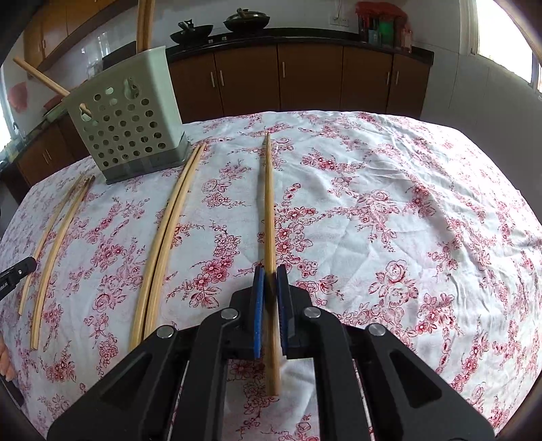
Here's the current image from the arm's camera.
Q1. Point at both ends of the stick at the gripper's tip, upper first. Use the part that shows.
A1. (x=268, y=131) and (x=273, y=395)

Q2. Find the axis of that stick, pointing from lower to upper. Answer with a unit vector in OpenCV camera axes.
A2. [-0.02, -0.76, 0.65]

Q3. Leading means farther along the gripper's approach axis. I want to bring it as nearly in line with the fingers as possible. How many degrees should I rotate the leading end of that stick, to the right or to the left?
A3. Turn it 1° right.

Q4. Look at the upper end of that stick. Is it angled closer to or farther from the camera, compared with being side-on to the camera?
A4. Farther.

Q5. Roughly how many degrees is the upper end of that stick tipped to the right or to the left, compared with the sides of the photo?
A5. 1° left.

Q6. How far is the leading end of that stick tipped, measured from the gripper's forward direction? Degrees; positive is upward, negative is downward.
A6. 35

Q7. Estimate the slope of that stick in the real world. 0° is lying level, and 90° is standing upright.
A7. 0°.

